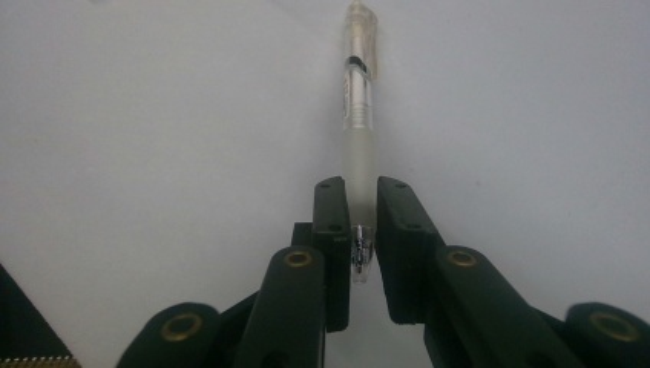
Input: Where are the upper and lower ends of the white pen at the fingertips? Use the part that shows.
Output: (358, 0) and (362, 281)
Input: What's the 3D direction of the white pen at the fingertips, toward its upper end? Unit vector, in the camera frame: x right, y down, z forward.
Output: (0.04, -0.85, 0.52)
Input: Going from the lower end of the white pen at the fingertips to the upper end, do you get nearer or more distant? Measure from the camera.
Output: More distant
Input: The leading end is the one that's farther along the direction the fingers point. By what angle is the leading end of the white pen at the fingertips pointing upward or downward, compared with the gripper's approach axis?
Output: Upward by 41 degrees
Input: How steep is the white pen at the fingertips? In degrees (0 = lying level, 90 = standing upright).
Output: 12 degrees
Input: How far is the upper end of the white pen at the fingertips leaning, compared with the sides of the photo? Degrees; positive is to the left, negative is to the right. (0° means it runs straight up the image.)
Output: 1
